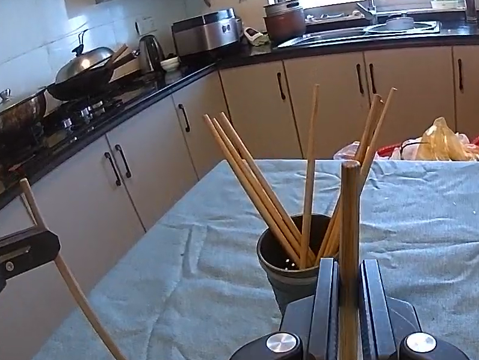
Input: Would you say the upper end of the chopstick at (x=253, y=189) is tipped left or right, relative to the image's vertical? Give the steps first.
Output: Ends: upper (x=208, y=113); lower (x=300, y=262)
Result: left
